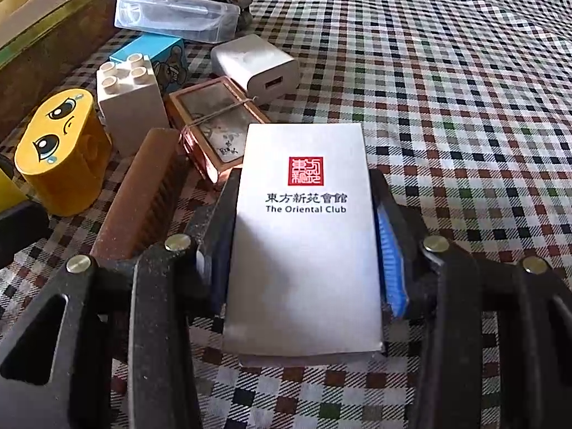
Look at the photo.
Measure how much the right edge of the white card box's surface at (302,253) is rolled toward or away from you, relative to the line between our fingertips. 1 degree toward
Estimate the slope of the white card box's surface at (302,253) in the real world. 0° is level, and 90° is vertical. 8 degrees
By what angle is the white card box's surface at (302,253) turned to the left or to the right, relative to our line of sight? 1 degree left
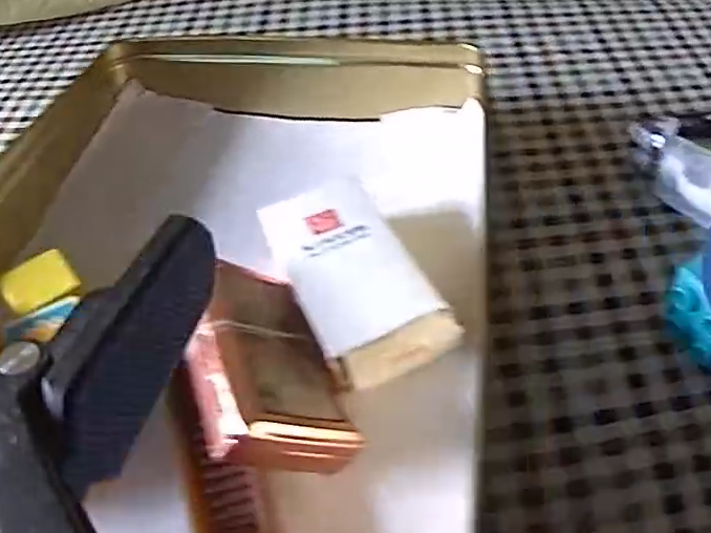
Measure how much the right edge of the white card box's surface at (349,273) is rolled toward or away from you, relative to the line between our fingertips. 2 degrees toward
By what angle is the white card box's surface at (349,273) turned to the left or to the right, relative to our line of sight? 10 degrees left
